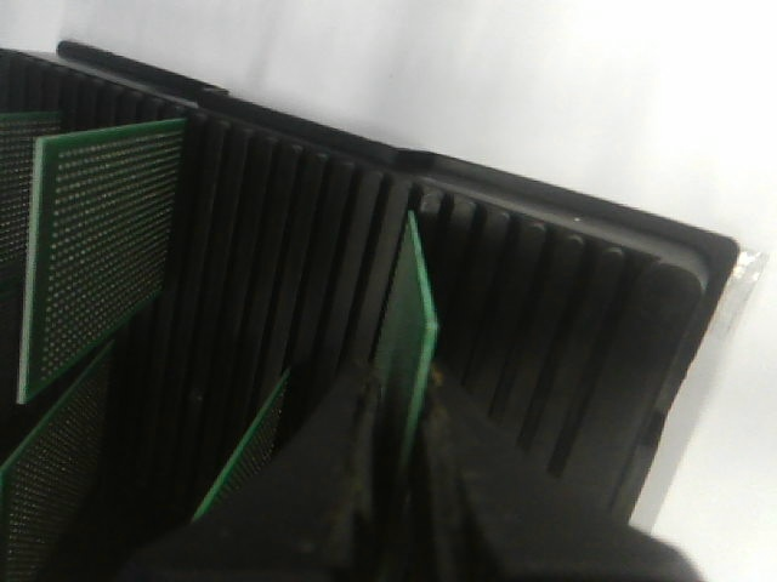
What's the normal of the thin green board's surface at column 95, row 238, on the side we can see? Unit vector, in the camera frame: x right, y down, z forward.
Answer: (0.98, 0.22, 0.01)
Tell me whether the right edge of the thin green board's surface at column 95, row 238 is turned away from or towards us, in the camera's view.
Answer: Away from us.
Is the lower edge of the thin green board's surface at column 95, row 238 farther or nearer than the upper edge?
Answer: Farther.
